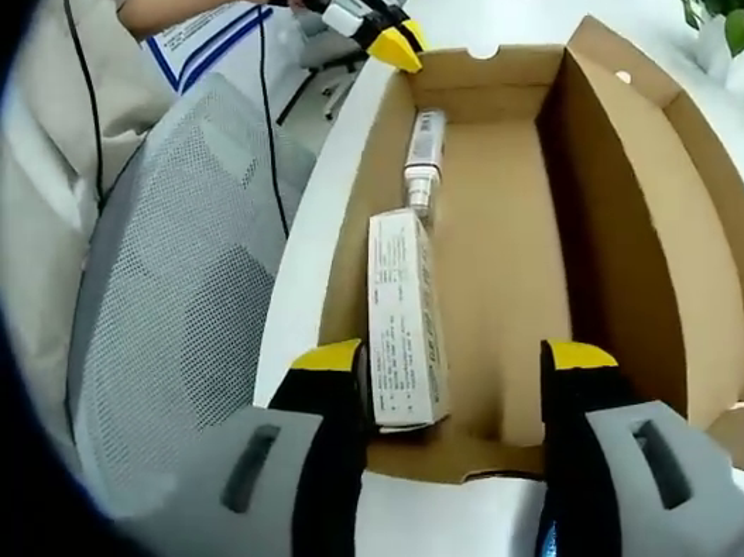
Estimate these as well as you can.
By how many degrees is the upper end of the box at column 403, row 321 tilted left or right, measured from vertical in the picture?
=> 4 degrees left
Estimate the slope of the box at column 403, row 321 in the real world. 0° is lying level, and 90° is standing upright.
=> 1 degree
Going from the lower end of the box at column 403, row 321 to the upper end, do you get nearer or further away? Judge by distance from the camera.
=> further away
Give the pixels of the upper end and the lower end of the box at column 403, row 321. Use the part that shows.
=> column 398, row 209 and column 414, row 430
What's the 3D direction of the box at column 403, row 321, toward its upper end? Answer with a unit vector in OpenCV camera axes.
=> [0.01, -0.92, 0.38]
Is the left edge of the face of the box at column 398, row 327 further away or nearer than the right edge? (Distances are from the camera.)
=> further away
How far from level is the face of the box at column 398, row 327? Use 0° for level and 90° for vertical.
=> 2 degrees
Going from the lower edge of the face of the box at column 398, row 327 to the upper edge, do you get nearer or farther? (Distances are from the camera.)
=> farther
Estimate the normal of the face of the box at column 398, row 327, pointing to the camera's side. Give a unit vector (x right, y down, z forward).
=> [-0.33, -0.38, -0.87]
